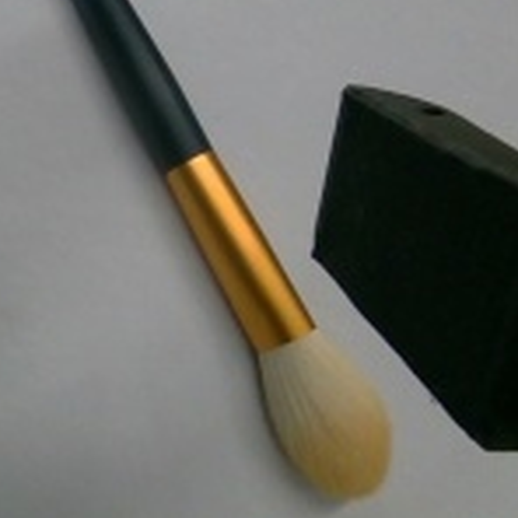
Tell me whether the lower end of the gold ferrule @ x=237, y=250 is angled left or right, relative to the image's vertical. Right
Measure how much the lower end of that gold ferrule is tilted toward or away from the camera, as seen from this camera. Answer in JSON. {"direction": "away", "degrees": 2}
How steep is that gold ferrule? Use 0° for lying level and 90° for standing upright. 1°
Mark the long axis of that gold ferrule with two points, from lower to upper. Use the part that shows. x=288, y=342 and x=188, y=161
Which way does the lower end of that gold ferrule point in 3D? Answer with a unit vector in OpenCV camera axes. x=0.46, y=0.88, z=0.05
